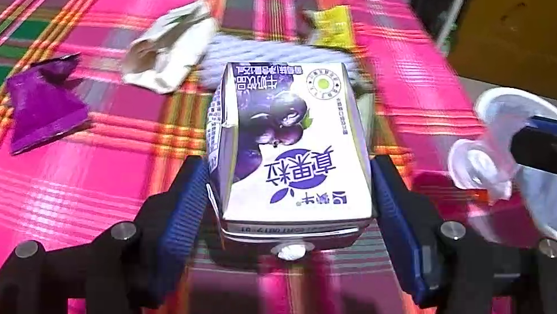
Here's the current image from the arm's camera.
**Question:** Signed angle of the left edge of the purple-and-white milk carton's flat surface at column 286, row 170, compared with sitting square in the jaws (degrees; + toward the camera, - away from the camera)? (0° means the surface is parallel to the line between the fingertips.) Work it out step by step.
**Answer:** Normal (right, down, forward): x=0.06, y=-0.59, z=-0.81
Line between the fingertips: x=1.00, y=0.01, z=-0.02
Result: 4

